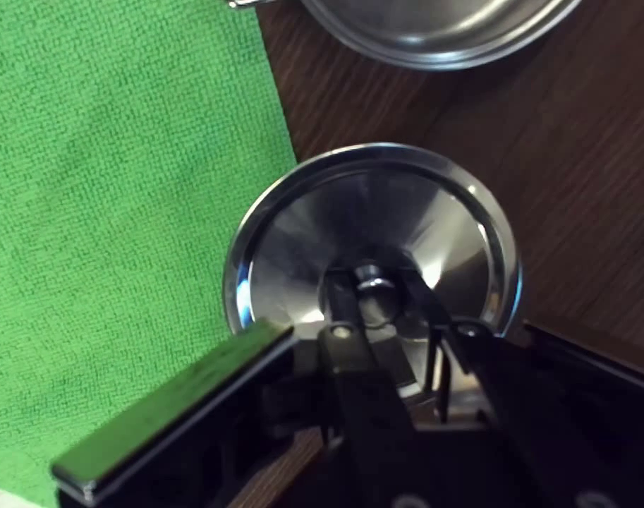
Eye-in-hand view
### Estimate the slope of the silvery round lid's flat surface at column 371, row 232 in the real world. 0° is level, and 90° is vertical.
2 deg.

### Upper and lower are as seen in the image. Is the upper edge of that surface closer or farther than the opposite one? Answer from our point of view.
Closer.

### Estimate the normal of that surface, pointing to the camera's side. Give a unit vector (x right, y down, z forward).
[0.04, 0.34, -0.94]

